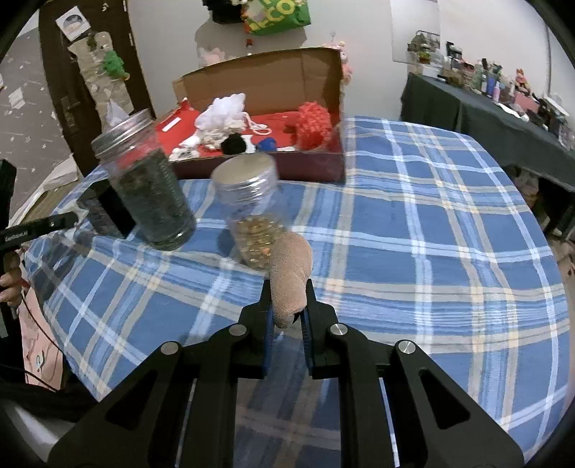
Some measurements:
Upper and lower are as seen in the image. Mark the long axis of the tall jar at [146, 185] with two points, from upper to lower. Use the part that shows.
[118, 123] and [181, 245]
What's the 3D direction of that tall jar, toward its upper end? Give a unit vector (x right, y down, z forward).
x=-0.11, y=-0.68, z=-0.72
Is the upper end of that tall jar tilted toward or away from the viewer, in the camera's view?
toward
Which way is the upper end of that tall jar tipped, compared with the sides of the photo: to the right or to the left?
left
